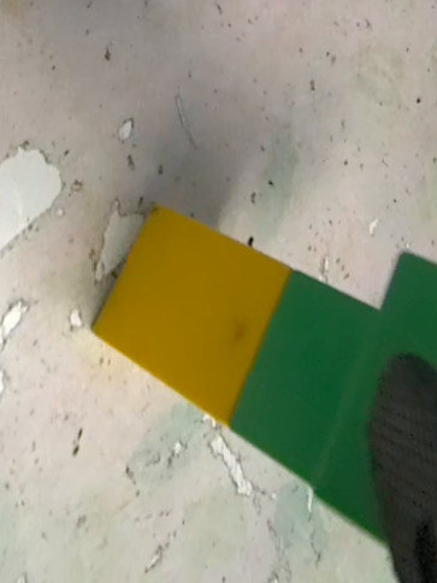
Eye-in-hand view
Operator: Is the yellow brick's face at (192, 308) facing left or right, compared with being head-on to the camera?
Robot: Left
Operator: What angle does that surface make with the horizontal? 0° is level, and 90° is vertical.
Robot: 89 degrees
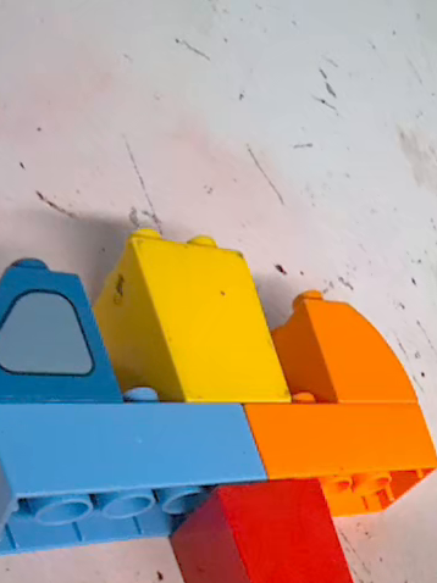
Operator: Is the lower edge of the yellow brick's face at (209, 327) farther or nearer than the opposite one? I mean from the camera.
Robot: Nearer
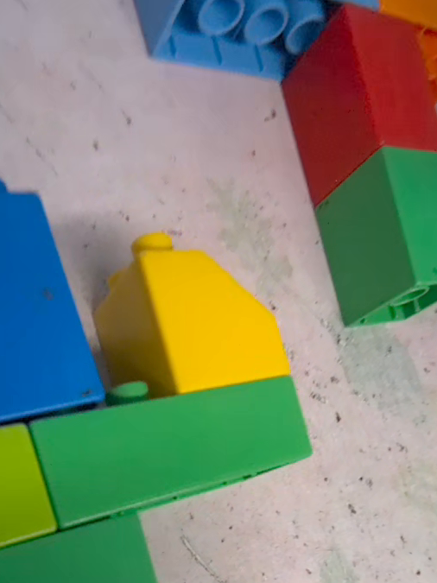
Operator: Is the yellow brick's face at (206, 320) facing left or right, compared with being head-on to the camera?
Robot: Right
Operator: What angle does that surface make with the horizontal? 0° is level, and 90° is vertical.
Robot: 2 degrees
